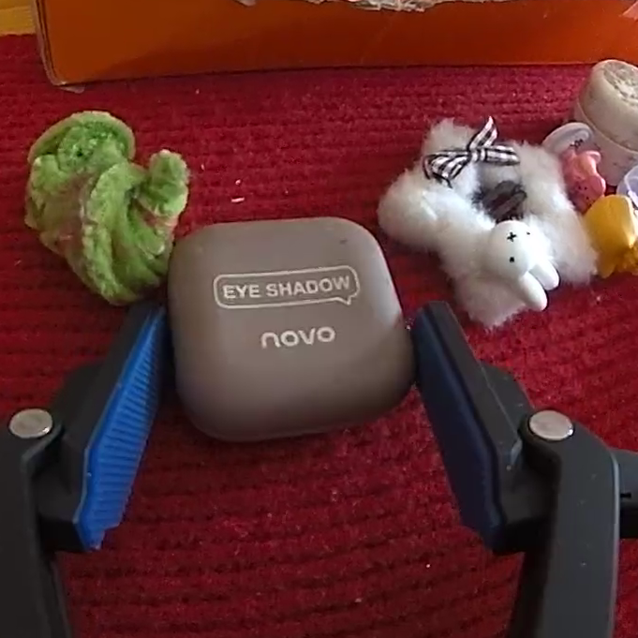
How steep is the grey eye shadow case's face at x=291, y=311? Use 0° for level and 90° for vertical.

4°

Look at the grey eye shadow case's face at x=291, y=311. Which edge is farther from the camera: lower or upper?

The upper edge

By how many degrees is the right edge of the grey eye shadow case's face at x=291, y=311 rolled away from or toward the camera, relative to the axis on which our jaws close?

Away from the camera by 5°

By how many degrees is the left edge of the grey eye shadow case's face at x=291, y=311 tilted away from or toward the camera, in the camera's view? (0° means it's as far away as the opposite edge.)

Toward the camera by 7°

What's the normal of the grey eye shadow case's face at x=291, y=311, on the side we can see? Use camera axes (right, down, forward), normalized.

x=0.14, y=-0.42, z=-0.89

